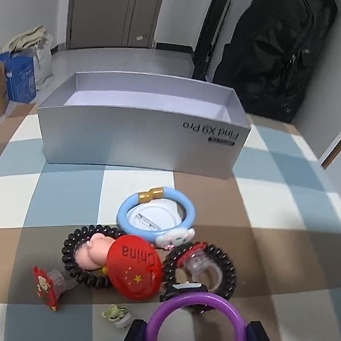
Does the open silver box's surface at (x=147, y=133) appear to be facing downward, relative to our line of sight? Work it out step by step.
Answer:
Normal (right, down, forward): (-0.03, 0.64, -0.77)
Result: yep
